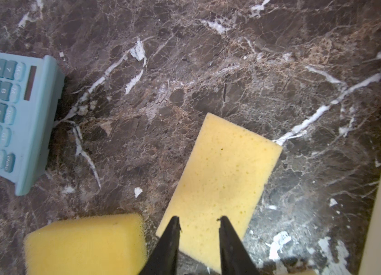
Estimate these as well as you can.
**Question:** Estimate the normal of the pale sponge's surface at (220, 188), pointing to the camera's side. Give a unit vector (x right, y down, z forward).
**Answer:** x=-0.19, y=-0.05, z=-0.98

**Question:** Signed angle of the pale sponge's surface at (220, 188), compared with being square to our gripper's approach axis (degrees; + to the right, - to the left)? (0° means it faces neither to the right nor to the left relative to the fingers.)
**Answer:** -9

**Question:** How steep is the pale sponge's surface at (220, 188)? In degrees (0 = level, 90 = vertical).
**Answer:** 1°

